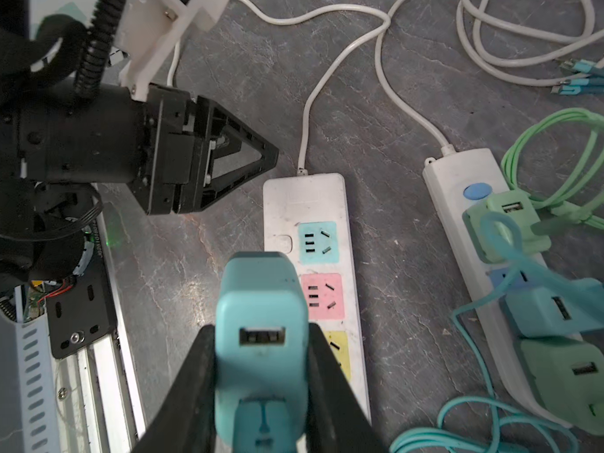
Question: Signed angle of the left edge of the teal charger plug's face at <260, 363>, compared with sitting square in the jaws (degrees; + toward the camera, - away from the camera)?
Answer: 0

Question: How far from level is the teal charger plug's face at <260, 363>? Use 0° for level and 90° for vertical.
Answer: 18°

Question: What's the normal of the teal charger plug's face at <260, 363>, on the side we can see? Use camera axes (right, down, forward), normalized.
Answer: x=0.14, y=0.03, z=-0.99

